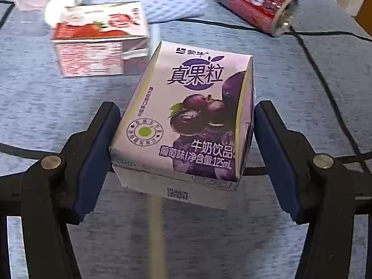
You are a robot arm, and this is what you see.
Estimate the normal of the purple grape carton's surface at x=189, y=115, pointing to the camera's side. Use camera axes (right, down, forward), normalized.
x=0.03, y=-0.51, z=-0.86
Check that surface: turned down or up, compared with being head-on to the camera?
Up.
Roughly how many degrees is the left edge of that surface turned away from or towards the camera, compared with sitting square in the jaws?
1° towards.
